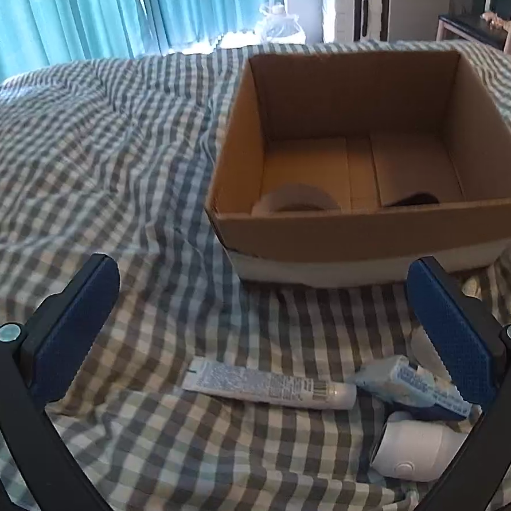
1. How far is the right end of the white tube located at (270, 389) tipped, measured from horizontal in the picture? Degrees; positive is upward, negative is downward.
-9
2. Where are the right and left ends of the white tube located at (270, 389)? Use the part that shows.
(356, 399) and (185, 370)
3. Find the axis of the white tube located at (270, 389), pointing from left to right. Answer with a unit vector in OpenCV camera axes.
[0.98, 0.17, -0.11]
